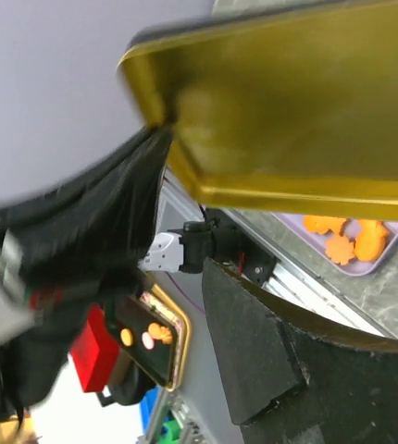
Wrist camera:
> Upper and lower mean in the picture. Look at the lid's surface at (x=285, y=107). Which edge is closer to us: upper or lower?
the upper edge
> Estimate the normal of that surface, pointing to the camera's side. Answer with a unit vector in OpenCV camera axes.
[-0.20, 0.92, -0.35]
